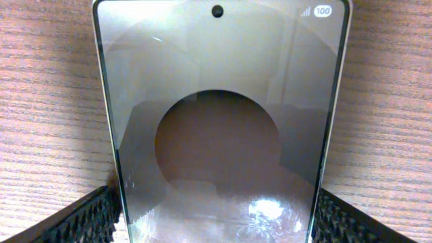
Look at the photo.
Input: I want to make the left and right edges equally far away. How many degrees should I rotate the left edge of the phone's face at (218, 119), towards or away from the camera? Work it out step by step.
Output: Normal (right, down, forward): (-0.05, 0.33, -0.94)
Result: Turn it 2° towards the camera
